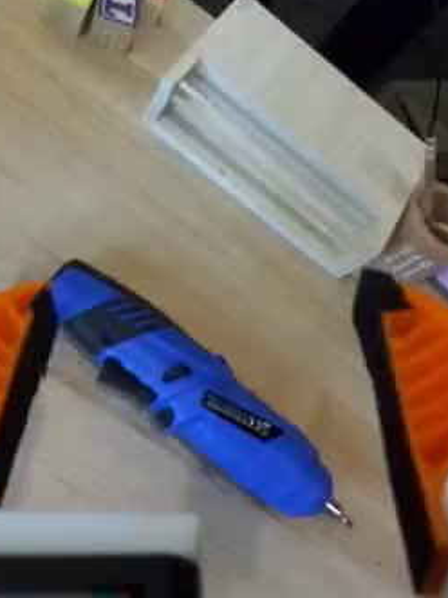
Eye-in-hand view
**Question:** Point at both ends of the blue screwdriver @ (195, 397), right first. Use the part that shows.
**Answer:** (347, 530) and (54, 275)

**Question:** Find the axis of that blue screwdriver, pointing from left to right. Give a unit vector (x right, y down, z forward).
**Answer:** [0.75, 0.65, 0.05]

